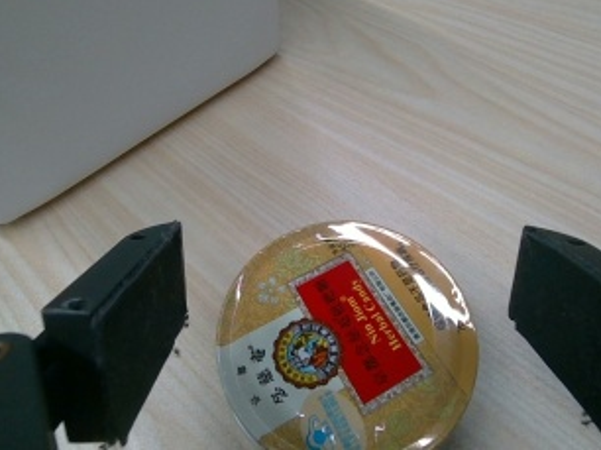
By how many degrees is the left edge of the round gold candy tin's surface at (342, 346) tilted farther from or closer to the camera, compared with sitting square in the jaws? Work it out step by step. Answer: Normal (right, down, forward): [-0.06, -0.53, -0.84]
Line between the fingertips: [1.00, 0.01, -0.01]
Result: Farther from the camera by 3 degrees.
